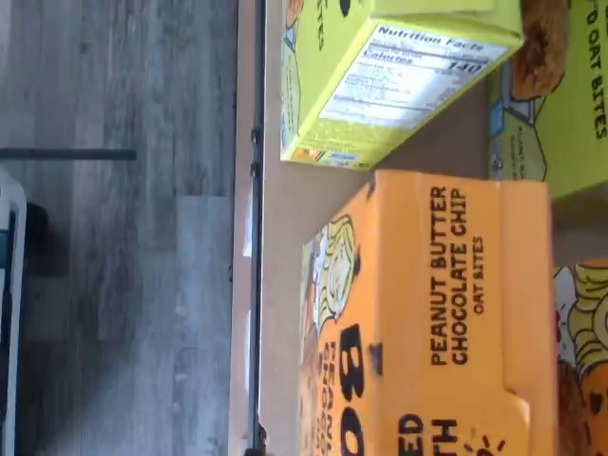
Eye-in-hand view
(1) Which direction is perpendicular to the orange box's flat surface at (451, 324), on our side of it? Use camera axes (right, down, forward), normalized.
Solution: (0.14, -0.15, -0.98)
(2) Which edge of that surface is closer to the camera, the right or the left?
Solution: left
